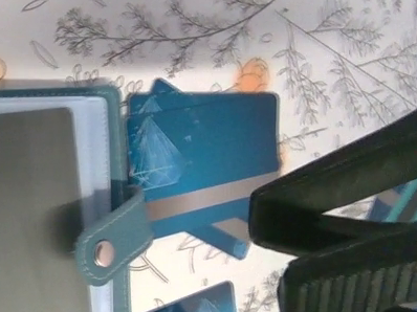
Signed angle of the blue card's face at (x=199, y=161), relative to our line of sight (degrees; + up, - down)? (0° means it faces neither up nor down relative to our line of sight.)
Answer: -3
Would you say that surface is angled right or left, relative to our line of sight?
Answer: right
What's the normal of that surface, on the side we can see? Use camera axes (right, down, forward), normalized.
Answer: (0.70, 0.03, -0.71)
